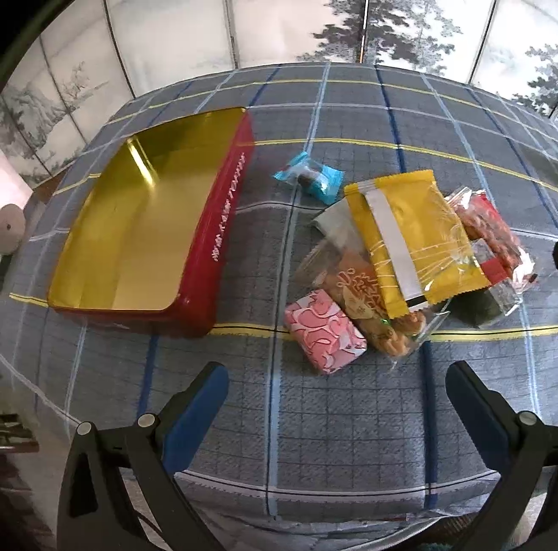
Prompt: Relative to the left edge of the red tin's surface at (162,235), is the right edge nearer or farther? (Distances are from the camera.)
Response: Nearer

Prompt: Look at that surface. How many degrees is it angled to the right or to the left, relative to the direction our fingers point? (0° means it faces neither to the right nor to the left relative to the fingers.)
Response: 2 deg right

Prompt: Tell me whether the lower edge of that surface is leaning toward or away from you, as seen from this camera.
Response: Toward

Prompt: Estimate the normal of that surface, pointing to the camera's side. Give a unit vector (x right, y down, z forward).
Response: x=-0.17, y=-0.44, z=-0.88

